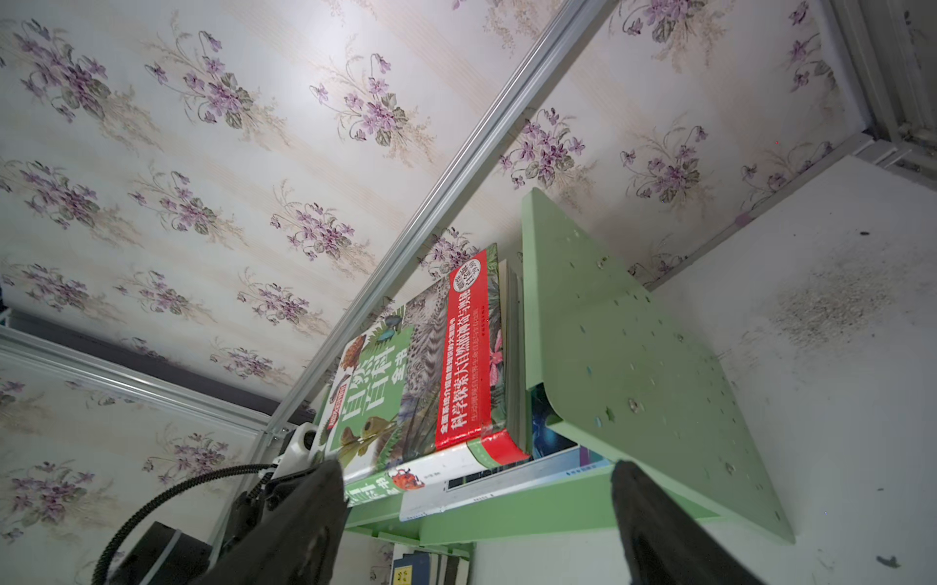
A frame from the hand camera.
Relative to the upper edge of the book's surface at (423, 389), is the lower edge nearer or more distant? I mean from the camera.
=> nearer
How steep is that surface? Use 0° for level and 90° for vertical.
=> 10 degrees
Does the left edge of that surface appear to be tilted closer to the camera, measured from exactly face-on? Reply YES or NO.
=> NO
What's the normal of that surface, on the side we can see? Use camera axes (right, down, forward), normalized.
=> [-0.66, -0.54, -0.52]
